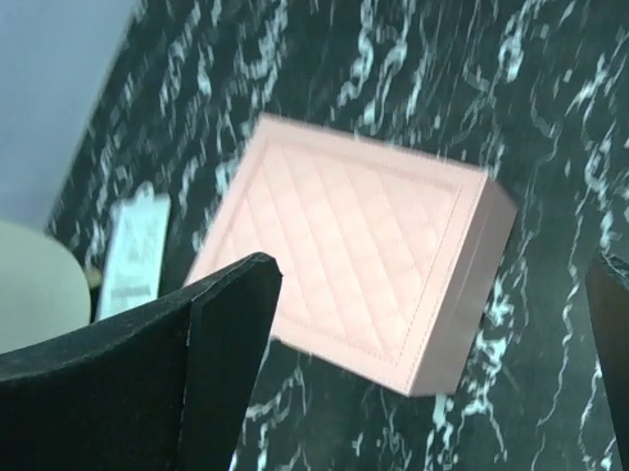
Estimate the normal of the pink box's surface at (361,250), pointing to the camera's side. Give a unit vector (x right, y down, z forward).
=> x=-0.52, y=-0.27, z=-0.81
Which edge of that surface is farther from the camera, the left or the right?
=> the left edge
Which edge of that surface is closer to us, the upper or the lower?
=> the lower edge
